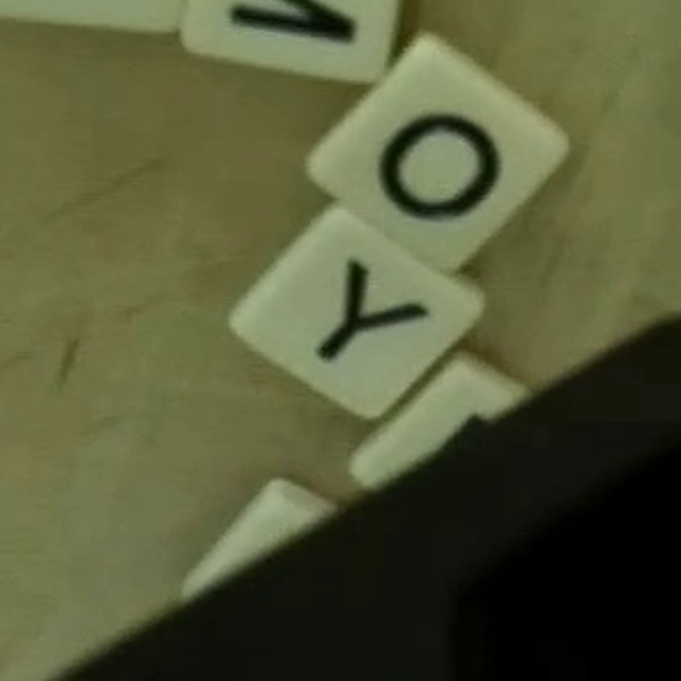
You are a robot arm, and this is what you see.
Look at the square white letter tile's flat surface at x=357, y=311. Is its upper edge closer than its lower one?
Yes
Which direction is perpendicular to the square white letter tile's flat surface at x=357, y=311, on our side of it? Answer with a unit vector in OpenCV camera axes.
x=-0.07, y=0.57, z=-0.82
